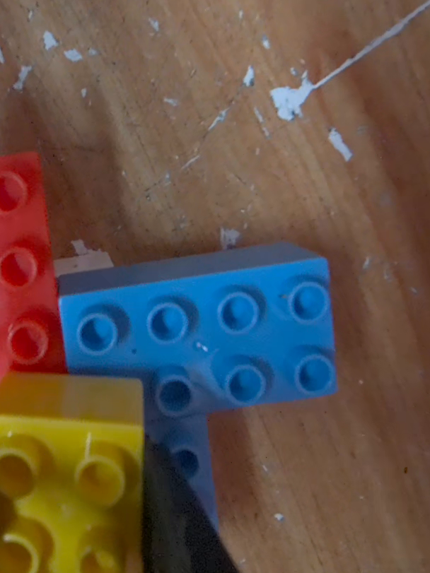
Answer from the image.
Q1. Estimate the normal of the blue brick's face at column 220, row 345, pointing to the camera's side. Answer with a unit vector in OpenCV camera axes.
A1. (0.33, 0.27, -0.91)

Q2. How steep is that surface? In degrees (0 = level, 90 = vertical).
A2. 2 deg.

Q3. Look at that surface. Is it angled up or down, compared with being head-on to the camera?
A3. Down.

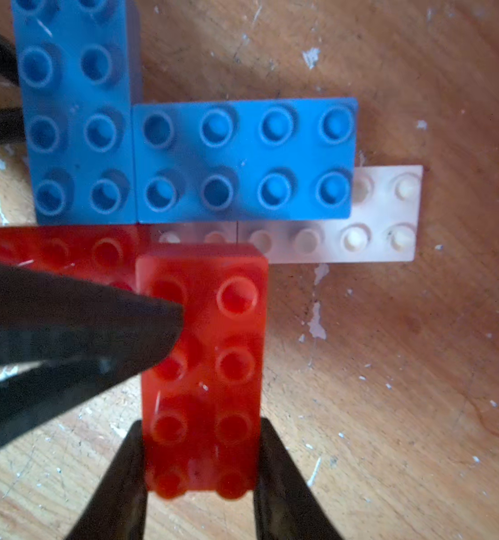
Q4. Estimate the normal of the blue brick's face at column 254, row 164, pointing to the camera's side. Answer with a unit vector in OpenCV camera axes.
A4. (0.11, 0.21, -0.97)

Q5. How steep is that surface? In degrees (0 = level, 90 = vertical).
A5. 1 deg.

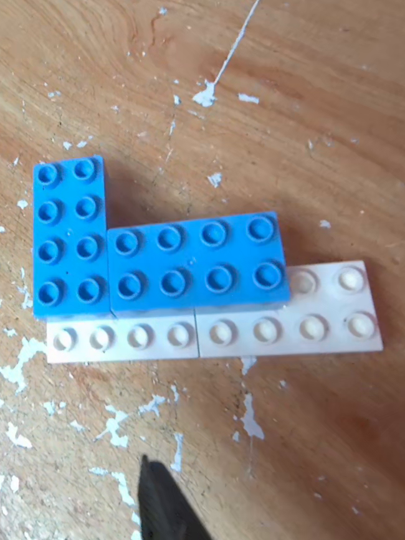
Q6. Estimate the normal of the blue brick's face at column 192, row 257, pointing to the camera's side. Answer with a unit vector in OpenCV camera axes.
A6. (0.04, -0.22, -0.97)

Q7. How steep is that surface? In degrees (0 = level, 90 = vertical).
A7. 2 deg.

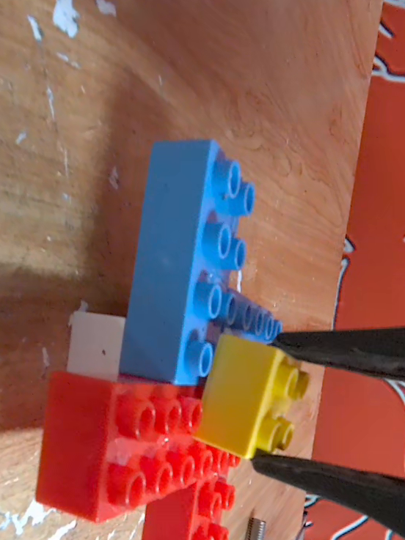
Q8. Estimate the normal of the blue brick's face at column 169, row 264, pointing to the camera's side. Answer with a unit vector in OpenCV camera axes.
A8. (-0.35, -0.20, -0.92)

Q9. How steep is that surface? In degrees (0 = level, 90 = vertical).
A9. 89 deg.

